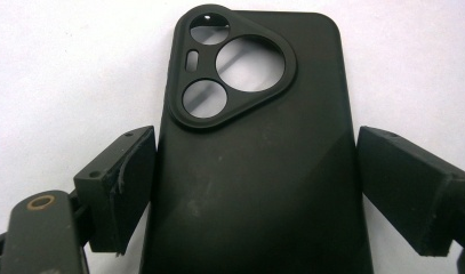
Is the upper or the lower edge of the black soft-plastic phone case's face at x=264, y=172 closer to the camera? lower
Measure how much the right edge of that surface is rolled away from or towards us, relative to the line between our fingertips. away by 1°
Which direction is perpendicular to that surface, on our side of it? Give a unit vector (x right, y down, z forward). [0.02, -0.30, -0.95]
